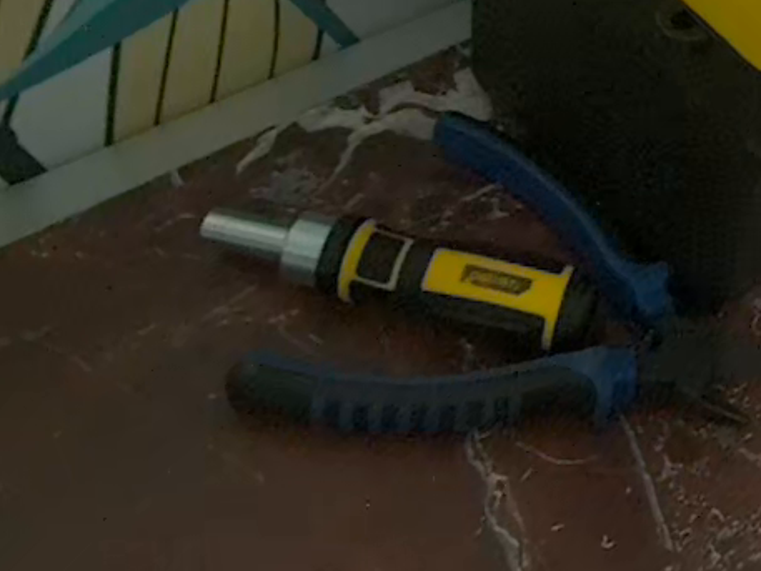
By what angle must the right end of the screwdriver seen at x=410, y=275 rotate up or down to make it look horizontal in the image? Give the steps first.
Ends: right x=592, y=322; left x=203, y=221
Result: Turn it up by 15°.
